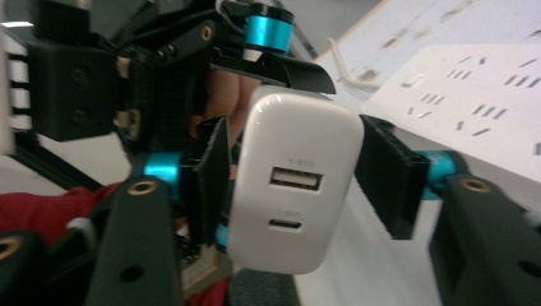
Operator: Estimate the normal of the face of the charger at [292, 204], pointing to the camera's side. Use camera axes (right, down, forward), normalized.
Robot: x=0.03, y=0.30, z=-0.95
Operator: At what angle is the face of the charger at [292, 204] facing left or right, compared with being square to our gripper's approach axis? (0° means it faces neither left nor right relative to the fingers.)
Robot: right by 1°
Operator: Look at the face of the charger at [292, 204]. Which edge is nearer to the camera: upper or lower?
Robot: upper
